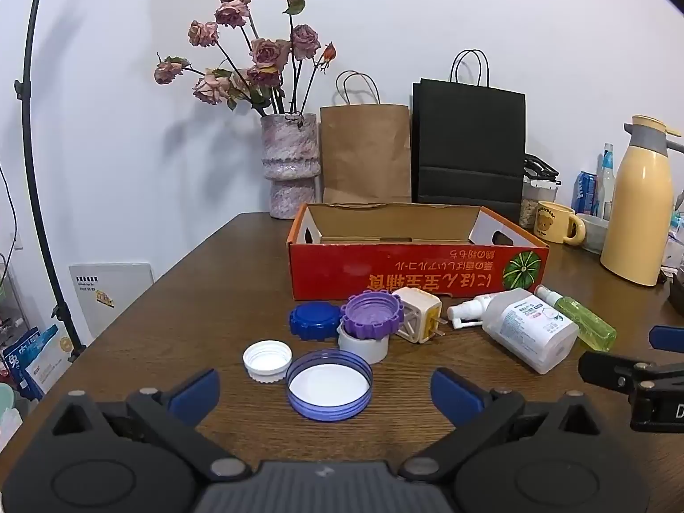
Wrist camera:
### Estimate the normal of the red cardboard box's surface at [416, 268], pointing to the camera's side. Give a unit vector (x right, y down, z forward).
[0.04, 0.40, -0.91]

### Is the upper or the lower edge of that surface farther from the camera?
lower

